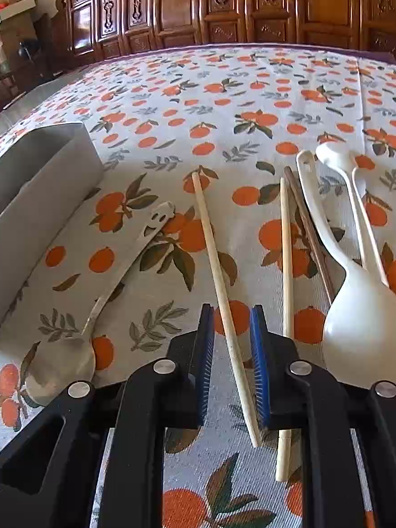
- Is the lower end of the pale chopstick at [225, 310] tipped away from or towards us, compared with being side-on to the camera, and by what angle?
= 32° towards
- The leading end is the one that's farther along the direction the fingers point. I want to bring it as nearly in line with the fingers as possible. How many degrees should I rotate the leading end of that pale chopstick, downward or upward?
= turn it 38° down
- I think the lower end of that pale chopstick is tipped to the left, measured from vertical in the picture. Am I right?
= no
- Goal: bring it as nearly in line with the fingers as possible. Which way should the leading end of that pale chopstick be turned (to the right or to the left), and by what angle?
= turn it 15° right
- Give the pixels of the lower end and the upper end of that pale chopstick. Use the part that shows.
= [258, 447] and [195, 171]
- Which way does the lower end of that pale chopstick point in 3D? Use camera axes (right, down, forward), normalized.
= (0.14, 0.81, -0.56)
